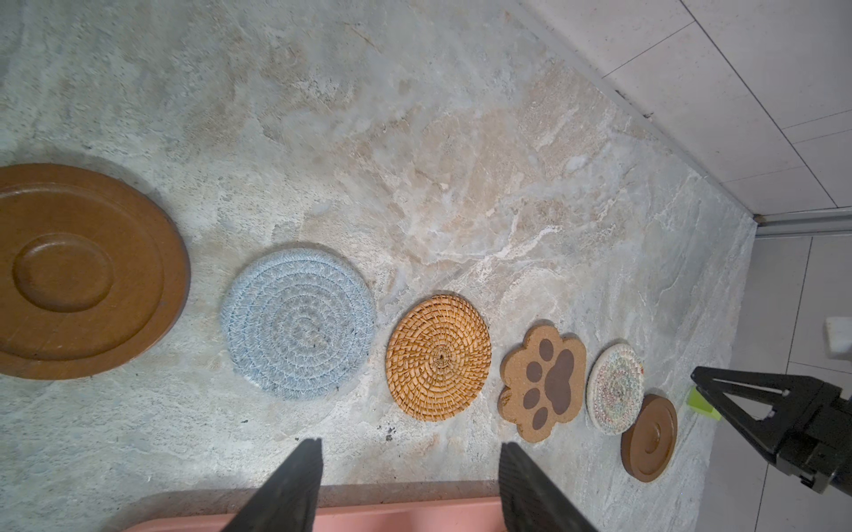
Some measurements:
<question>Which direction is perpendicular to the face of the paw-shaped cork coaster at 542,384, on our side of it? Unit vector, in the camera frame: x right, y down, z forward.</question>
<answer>[0.43, 0.03, -0.90]</answer>
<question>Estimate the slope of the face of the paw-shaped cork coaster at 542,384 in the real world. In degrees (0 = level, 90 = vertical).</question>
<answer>1 degree</answer>
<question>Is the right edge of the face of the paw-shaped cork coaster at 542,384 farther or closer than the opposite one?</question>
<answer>Farther</answer>
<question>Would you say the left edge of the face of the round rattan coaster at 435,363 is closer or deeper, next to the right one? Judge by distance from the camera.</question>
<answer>Closer</answer>
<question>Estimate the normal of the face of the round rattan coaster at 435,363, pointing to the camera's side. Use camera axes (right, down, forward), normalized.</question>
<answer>[0.42, 0.02, -0.91]</answer>
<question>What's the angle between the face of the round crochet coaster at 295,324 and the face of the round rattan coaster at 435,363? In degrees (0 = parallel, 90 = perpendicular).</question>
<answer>1 degree</answer>
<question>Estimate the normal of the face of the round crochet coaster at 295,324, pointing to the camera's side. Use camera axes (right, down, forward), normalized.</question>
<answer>[0.44, 0.01, -0.90]</answer>
